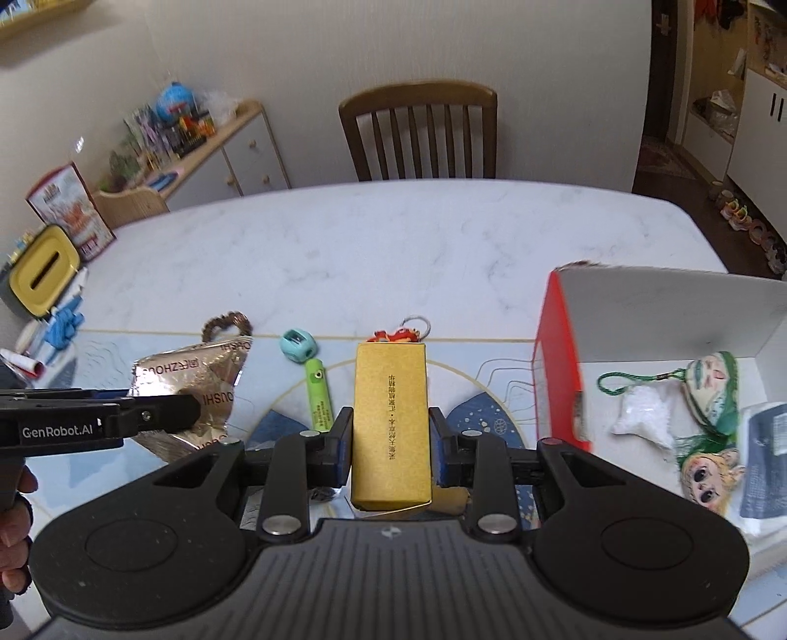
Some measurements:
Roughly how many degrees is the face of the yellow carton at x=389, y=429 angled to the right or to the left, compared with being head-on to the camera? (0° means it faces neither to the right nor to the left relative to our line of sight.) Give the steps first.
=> Normal (right, down, forward): x=0.04, y=-0.57, z=-0.82
Result: Right by 2 degrees
